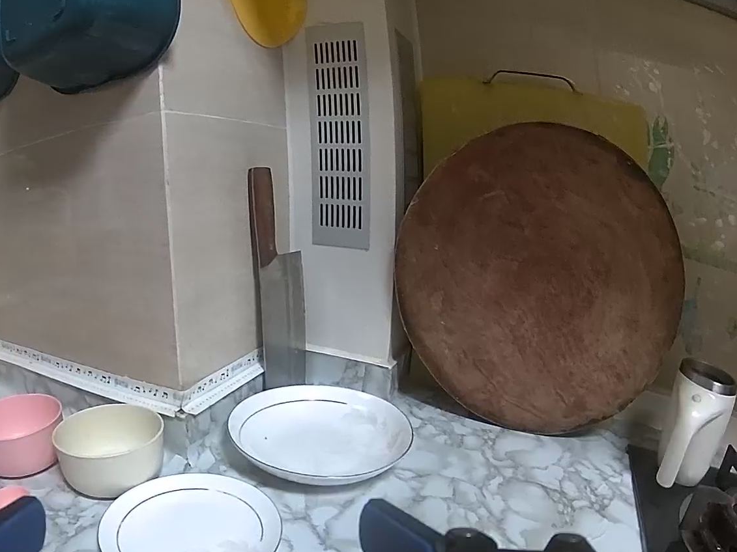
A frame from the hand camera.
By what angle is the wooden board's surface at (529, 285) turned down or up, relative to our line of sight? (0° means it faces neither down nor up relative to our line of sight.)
13° down
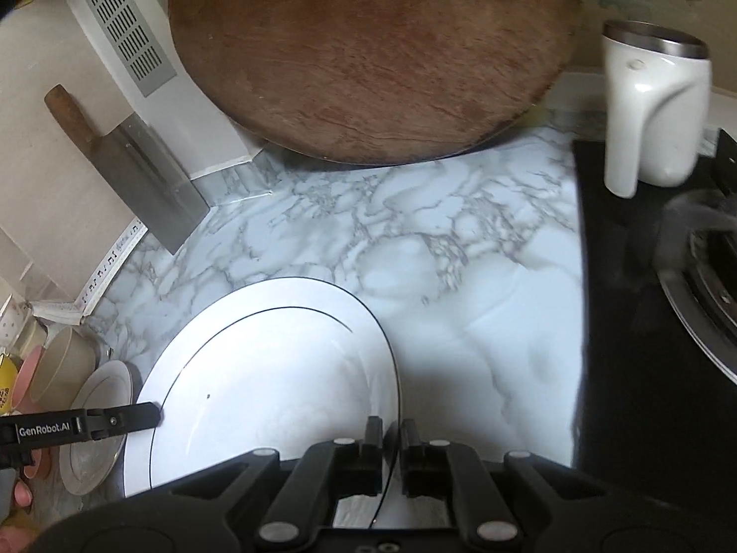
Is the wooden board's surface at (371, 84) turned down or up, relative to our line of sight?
down
